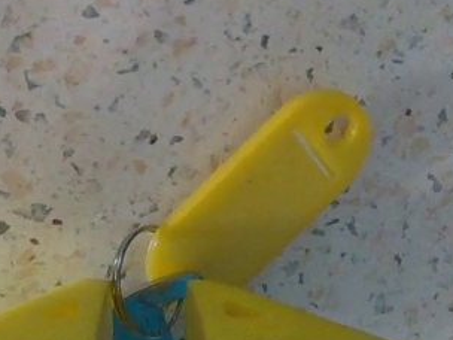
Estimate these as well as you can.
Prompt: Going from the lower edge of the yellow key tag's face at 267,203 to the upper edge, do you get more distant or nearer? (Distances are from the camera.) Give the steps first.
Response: Normal (right, down, forward): [0.39, 0.28, -0.88]
Result: Nearer

